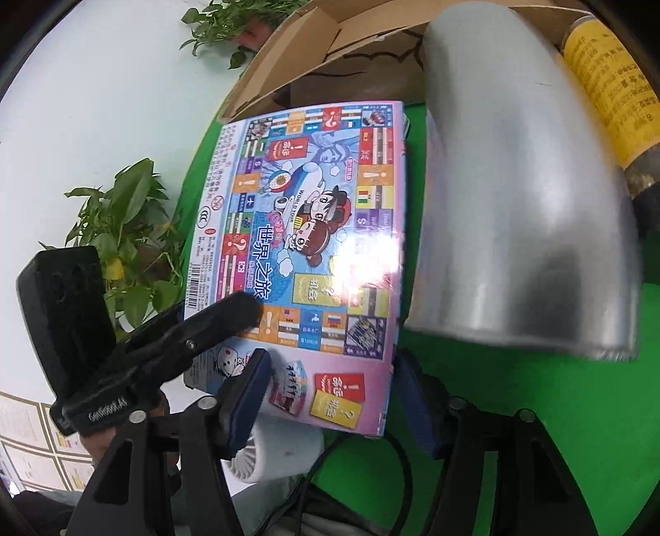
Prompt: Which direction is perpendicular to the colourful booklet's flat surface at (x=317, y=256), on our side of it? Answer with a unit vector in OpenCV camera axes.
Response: (-0.28, -0.14, -0.95)

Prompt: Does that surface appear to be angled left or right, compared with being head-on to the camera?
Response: left

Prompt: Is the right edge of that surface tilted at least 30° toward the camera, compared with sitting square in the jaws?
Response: no

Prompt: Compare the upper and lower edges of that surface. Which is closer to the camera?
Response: the lower edge

